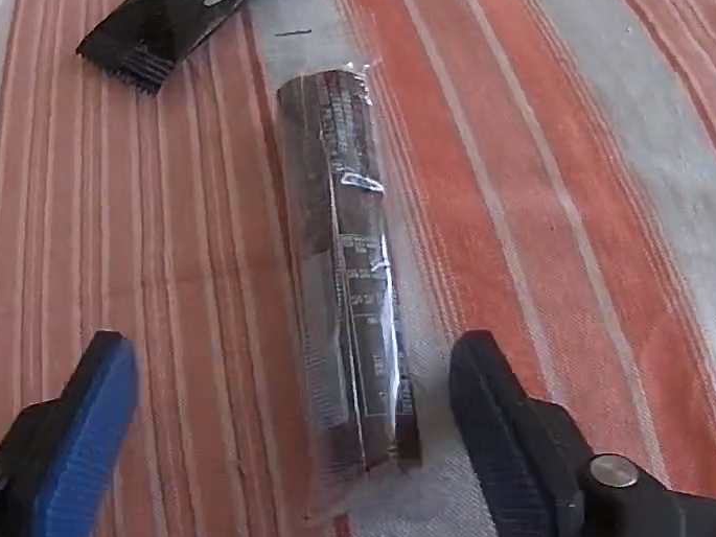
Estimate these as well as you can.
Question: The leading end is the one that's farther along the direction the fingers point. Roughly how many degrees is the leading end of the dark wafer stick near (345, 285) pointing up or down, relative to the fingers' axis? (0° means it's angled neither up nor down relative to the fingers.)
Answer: 39° up.

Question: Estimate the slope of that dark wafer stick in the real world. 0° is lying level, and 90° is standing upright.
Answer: 3°.

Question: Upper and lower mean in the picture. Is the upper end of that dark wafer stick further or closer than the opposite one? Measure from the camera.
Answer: Further.

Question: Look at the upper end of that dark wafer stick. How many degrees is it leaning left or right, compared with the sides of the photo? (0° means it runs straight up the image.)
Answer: 7° left.

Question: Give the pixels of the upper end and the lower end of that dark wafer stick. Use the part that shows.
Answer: (318, 70) and (368, 499)

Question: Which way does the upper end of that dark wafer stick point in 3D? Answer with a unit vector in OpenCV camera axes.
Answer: x=-0.12, y=-0.88, z=0.46

